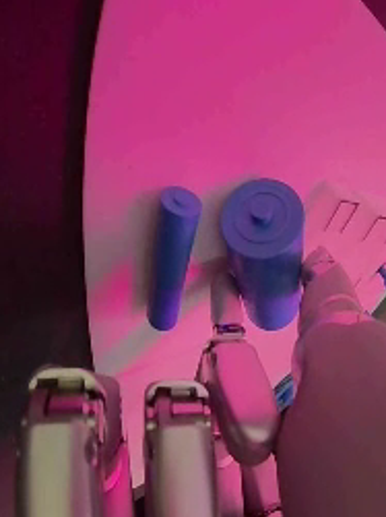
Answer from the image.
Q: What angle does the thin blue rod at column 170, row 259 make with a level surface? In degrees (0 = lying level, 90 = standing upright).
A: 2°.
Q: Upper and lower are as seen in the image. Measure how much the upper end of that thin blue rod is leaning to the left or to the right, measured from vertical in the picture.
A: 10° to the right.
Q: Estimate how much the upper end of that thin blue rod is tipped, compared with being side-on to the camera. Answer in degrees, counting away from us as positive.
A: -42
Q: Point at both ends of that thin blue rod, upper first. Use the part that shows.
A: column 183, row 188 and column 159, row 330
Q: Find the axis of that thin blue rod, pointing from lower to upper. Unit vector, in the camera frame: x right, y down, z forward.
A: [0.21, -0.74, -0.63]
